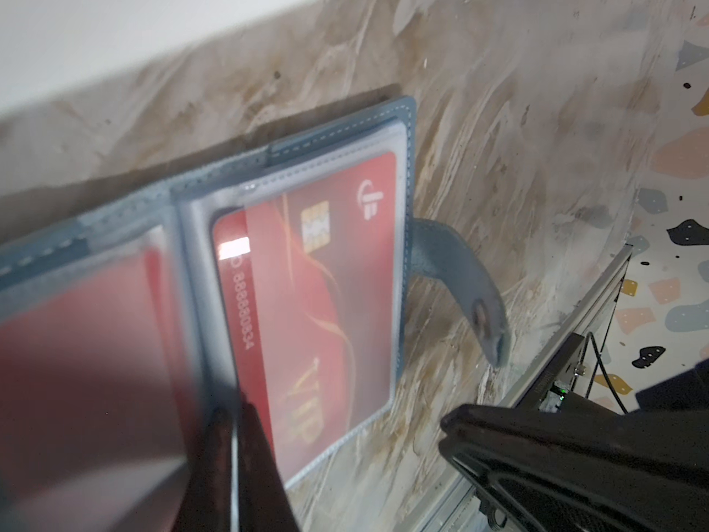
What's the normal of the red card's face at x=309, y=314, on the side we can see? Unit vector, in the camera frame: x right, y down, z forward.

(0.75, 0.35, -0.56)

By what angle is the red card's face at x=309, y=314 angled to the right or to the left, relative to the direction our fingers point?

32 deg right

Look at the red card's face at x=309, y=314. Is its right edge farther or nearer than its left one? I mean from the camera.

farther

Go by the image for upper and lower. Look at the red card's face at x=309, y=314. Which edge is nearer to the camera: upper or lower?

upper

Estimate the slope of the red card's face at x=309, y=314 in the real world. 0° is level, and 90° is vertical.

3 deg

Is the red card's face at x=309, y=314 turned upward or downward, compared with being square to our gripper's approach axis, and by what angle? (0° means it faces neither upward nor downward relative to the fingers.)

8 deg up

